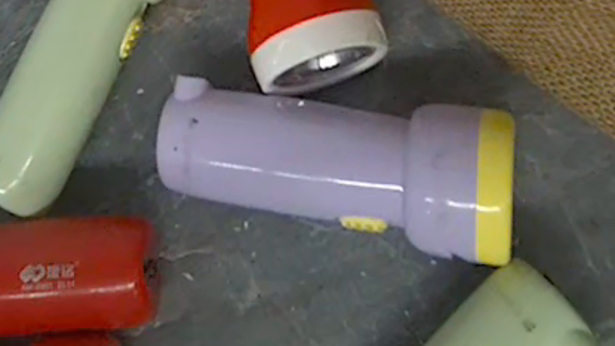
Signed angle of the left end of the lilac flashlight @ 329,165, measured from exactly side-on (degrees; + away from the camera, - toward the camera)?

13

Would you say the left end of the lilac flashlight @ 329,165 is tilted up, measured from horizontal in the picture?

Yes.

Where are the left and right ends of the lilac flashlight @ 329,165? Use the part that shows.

157,131 and 514,201

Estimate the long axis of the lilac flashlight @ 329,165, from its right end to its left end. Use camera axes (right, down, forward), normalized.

[-0.96, -0.16, 0.23]

